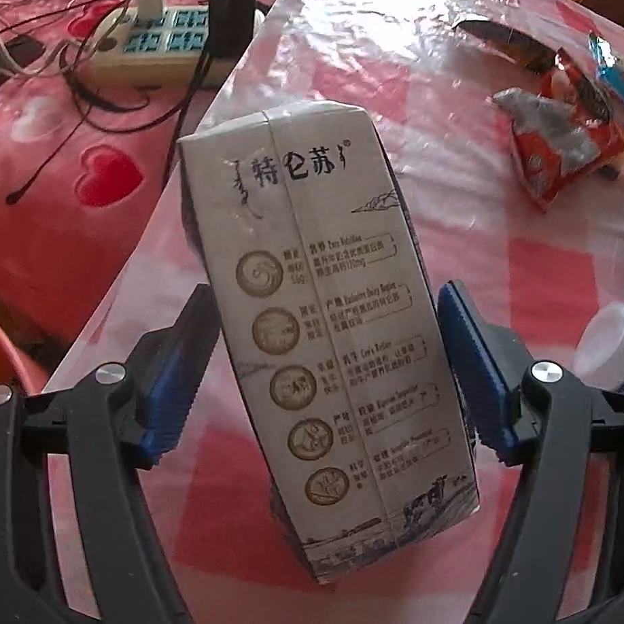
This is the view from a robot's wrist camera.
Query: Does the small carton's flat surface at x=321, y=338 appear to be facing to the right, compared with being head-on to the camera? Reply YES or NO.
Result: YES
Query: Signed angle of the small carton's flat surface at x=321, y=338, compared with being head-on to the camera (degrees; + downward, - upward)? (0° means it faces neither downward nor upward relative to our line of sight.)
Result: 5
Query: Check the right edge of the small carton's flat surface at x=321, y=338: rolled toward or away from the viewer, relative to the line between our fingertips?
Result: away
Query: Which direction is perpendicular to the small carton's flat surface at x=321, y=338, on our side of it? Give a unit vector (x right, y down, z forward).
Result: x=0.25, y=0.03, z=-0.97
